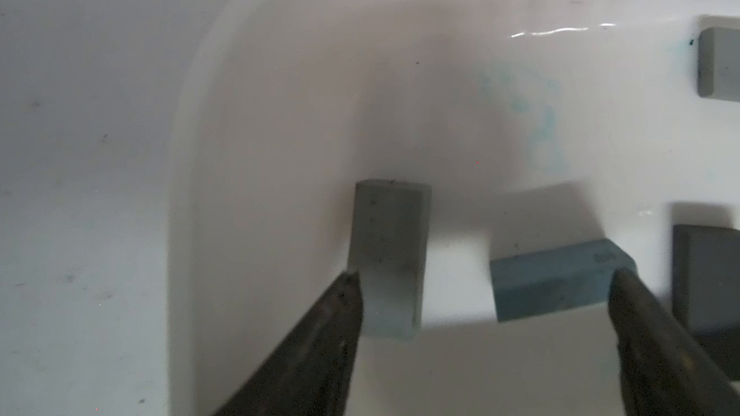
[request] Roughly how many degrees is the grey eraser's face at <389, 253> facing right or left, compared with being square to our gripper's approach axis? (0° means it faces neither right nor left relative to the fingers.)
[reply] Right by 4°.
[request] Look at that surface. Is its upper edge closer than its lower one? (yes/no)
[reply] Yes.
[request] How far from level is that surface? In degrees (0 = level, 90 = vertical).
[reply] 3°.
